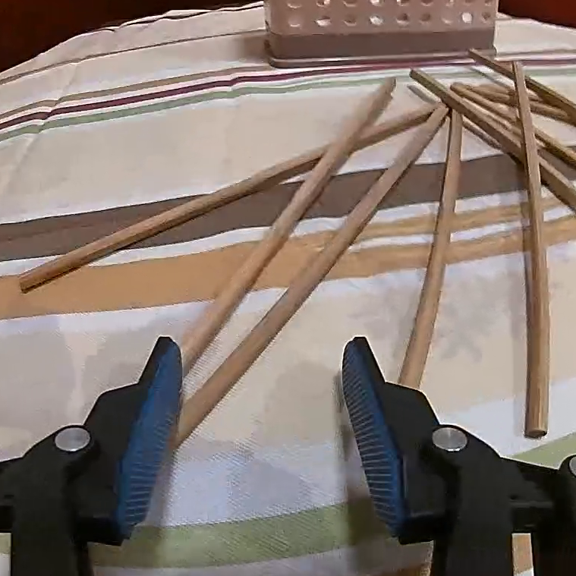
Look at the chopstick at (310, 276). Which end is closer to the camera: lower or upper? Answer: Lower
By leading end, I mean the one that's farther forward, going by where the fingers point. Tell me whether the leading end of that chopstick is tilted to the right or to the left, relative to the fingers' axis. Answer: Right
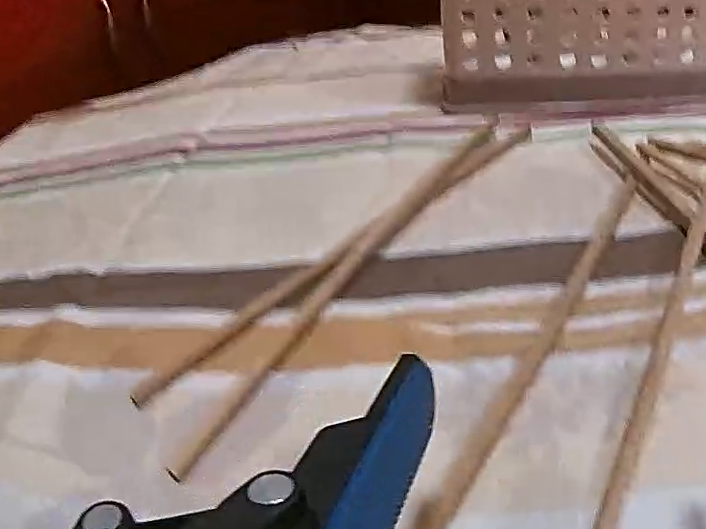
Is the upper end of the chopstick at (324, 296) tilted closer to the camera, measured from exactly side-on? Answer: No
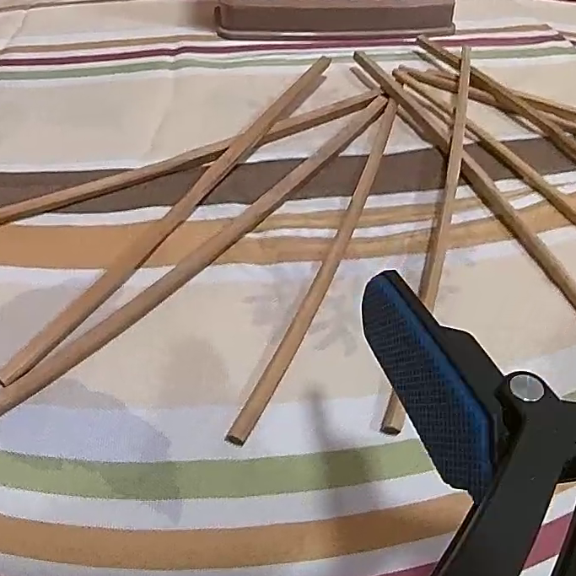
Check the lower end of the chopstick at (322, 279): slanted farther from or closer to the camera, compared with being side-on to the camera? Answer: Closer
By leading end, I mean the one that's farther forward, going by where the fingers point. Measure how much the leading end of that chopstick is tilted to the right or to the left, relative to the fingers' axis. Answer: Right by 36°
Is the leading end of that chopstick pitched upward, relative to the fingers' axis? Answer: Yes
